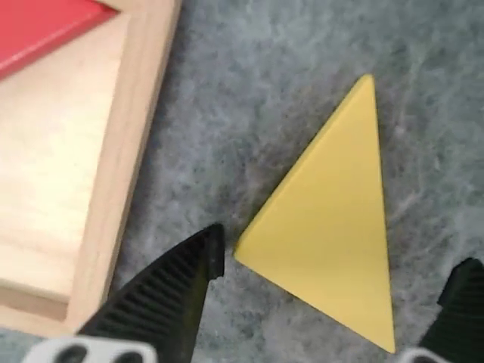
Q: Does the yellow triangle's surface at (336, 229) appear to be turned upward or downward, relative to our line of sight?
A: Down
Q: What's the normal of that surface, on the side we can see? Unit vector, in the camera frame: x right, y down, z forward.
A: [-0.03, 0.34, -0.94]
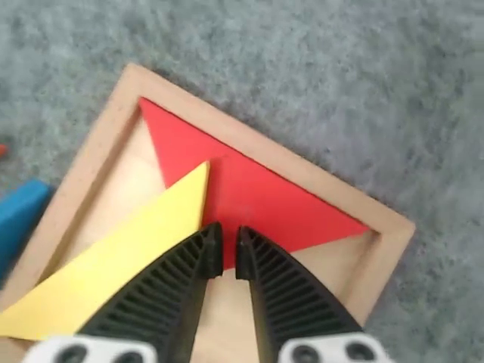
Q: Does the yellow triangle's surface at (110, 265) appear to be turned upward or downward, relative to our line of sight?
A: Down
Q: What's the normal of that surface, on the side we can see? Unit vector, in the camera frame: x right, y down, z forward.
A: [0.04, 0.09, -0.99]
